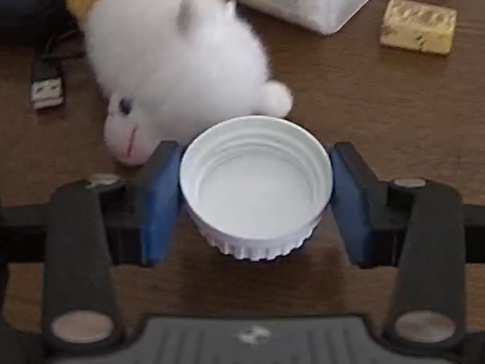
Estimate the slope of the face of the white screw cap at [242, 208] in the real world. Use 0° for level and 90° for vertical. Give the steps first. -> Normal (right, down, forward): [-0.08, -0.65, -0.75]
Up: [-0.05, -0.64, -0.77]
Result: 2°.
